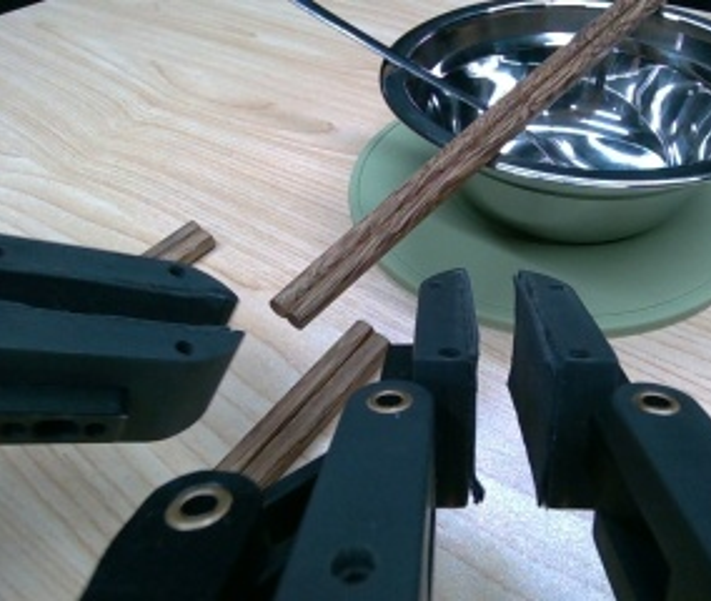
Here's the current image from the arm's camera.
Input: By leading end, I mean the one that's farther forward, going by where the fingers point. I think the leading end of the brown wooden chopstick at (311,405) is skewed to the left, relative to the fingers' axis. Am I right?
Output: No
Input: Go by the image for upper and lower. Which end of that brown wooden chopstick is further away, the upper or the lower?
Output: Upper
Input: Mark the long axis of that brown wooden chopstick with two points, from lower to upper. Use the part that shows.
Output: (236,485) and (378,333)
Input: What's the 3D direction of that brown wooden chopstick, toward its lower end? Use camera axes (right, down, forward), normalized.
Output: (-0.63, 0.63, -0.45)
